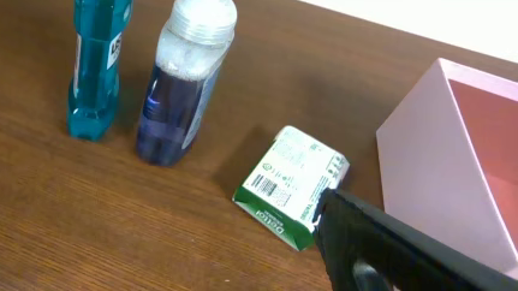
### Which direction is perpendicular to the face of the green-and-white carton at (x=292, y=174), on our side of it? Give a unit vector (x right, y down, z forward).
x=0.28, y=-0.67, z=-0.69

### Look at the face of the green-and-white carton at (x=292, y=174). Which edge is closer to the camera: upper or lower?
Lower.

